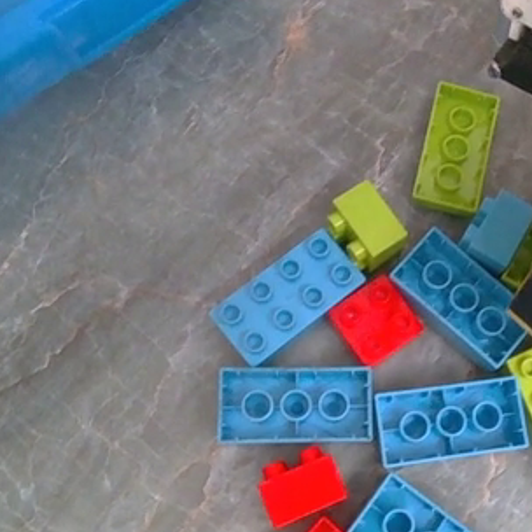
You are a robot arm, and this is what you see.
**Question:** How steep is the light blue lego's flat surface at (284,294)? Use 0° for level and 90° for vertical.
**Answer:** 1°

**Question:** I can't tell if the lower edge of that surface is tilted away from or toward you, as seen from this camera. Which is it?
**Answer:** toward

